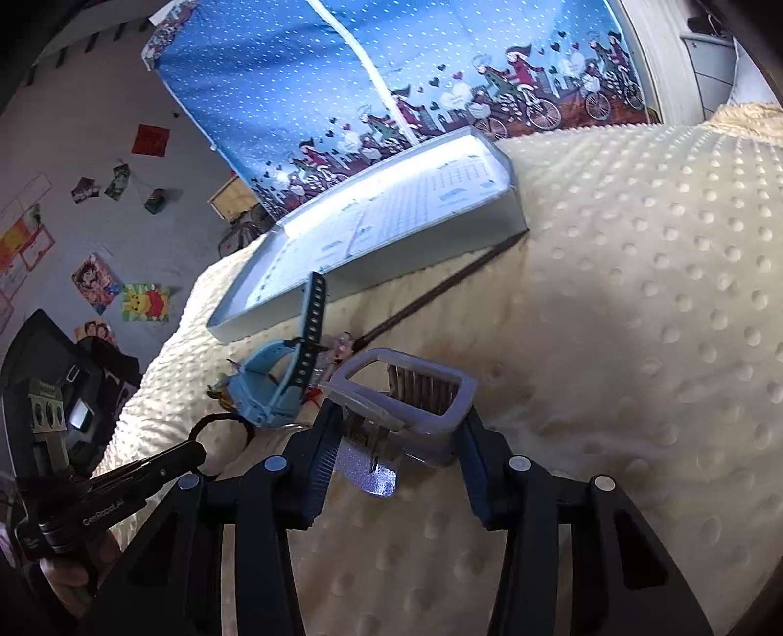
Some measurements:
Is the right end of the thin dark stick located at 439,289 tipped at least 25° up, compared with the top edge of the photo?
Yes.
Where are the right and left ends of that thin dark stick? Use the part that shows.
526,231 and 351,349
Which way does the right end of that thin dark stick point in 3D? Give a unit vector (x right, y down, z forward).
(0.81, -0.55, -0.19)
